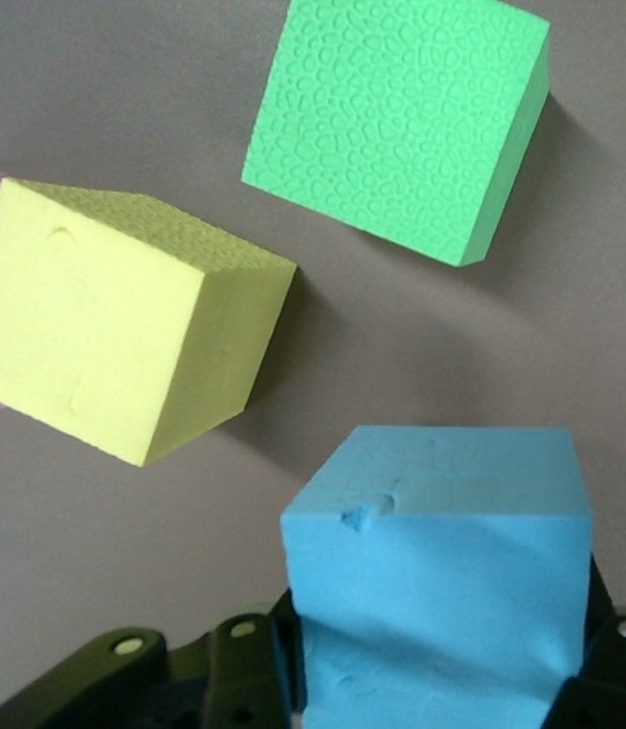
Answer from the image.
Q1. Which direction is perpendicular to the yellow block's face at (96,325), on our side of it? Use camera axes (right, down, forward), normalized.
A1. x=-0.35, y=0.20, z=-0.91

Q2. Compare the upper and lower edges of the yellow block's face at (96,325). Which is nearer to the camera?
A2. Upper.

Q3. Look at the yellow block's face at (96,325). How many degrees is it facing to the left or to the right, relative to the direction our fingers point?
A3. Left by 4 degrees.

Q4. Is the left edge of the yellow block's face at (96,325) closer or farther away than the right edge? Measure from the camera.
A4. Farther away.

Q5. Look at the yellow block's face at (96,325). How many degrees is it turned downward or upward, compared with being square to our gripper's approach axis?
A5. Down by 7 degrees.

